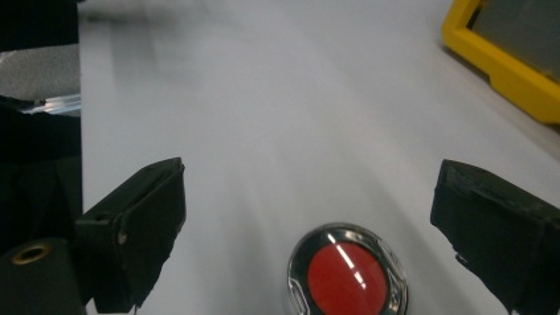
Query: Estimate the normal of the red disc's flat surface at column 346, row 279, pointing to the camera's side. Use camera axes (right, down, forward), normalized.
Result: (-0.01, -0.64, -0.77)
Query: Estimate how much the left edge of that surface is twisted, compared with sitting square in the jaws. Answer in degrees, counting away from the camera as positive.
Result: 1
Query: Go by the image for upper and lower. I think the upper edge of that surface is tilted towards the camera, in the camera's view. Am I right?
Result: No
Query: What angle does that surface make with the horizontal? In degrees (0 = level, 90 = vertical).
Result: 2°
